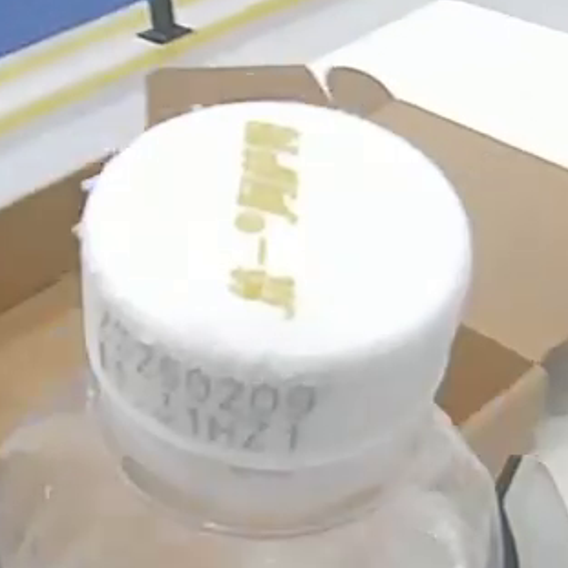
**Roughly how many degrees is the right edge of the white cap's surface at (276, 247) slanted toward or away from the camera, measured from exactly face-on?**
8° away from the camera.

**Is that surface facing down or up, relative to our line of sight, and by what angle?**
47° up.

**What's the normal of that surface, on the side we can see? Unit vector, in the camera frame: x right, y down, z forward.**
x=0.10, y=-0.70, z=-0.71

